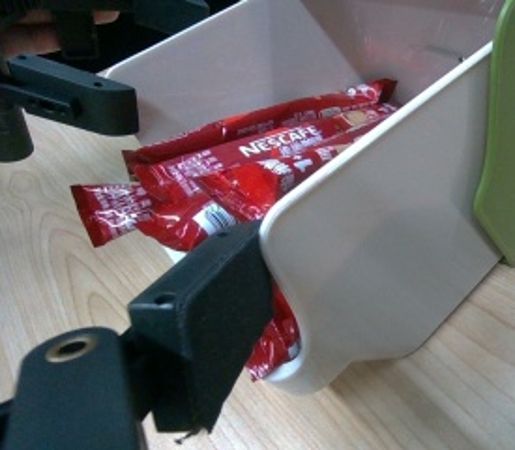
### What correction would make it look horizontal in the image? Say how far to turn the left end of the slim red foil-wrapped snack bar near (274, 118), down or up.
Turn it up by 15°.

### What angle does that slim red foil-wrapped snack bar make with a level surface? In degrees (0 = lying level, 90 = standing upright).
13°.

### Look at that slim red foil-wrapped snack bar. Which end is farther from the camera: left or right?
Right.

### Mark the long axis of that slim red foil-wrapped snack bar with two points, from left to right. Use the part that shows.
(136, 155) and (396, 86)

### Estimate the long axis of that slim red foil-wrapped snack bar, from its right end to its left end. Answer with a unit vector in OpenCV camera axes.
(-0.91, 0.37, -0.19)

